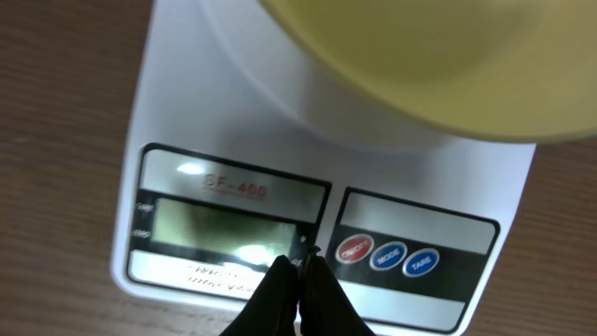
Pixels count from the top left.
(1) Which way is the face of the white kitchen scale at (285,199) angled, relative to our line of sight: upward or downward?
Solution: Down.
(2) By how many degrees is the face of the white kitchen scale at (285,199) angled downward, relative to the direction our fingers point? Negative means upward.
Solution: -14
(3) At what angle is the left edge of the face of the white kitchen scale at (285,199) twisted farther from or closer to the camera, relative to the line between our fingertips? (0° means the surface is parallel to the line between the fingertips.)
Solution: 5 degrees closer.
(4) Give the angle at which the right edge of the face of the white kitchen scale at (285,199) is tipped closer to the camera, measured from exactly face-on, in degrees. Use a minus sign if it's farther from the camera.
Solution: -2
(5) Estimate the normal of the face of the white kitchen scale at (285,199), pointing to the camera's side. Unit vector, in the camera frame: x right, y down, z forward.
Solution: (0.07, 0.22, -0.97)
